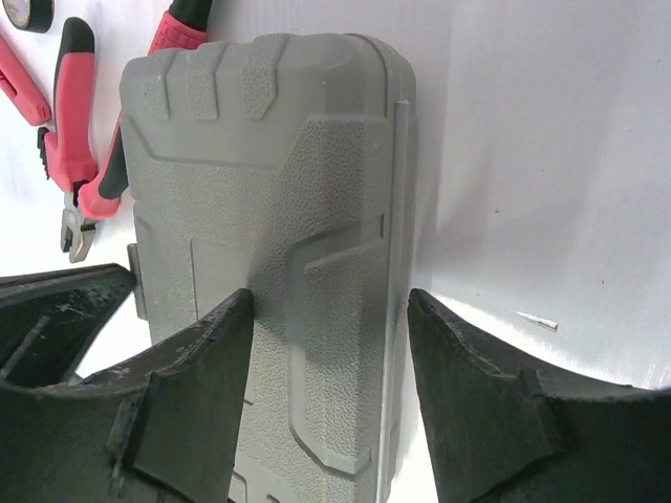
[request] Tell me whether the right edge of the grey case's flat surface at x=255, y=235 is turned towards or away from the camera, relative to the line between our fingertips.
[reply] towards
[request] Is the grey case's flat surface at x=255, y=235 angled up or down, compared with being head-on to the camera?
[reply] down
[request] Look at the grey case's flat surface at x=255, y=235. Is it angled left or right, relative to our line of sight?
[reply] left
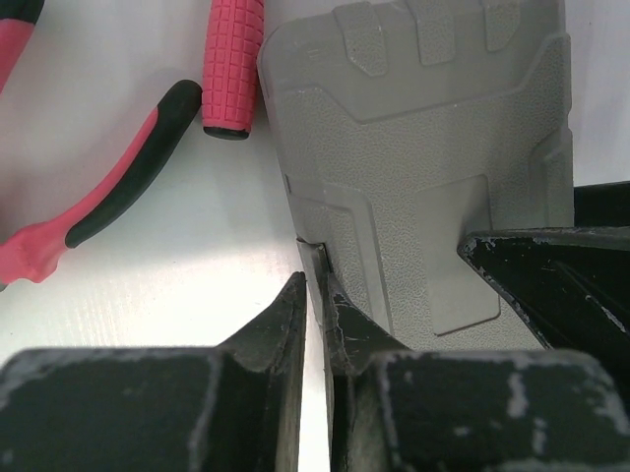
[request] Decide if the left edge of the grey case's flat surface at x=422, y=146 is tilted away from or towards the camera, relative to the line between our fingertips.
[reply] towards
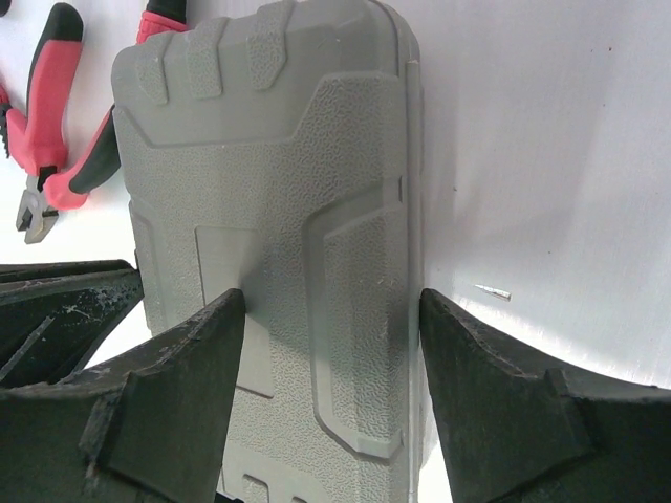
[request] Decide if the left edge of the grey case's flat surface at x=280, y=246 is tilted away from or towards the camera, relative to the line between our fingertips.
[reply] away
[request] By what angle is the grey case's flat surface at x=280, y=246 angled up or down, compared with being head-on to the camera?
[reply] 16 degrees down
